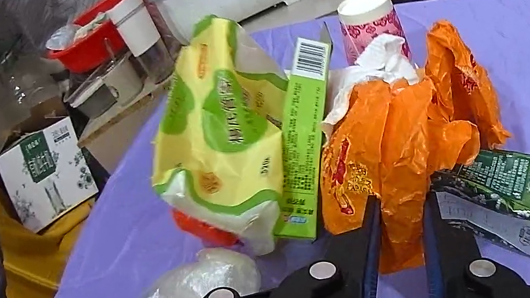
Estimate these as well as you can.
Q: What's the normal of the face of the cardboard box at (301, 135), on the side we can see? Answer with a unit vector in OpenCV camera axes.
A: (0.05, -0.35, -0.93)
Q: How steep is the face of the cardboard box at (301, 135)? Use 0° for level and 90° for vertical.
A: 40 degrees
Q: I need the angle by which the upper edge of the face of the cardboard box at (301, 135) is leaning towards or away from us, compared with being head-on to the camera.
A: 23 degrees away
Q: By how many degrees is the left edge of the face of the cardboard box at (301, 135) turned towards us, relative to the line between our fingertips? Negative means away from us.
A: 24
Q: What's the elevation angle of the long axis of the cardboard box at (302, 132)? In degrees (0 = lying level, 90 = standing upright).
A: 21 degrees
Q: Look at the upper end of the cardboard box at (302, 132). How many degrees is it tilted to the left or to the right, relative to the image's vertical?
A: 4 degrees right
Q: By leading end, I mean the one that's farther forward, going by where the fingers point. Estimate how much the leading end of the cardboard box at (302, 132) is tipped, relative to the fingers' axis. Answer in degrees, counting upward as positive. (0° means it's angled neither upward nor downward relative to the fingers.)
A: 49
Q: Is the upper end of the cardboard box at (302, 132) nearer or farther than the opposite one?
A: Farther
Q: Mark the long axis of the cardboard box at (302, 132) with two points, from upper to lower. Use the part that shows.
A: (314, 26) and (298, 238)
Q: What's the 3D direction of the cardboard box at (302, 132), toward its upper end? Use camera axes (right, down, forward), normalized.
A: (0.11, -0.93, 0.36)
